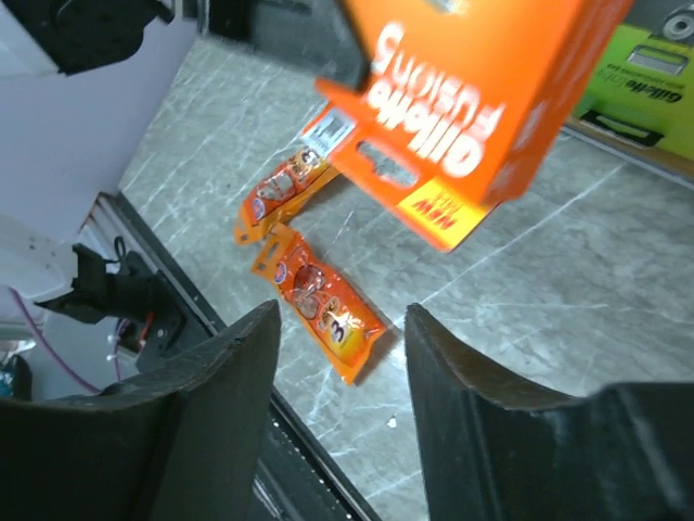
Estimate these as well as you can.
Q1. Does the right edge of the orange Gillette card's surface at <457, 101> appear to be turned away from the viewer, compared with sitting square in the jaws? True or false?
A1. false

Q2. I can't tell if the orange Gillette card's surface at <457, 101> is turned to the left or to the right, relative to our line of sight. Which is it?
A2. left

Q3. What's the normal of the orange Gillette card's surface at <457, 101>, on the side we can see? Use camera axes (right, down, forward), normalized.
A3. (-0.81, 0.21, -0.55)

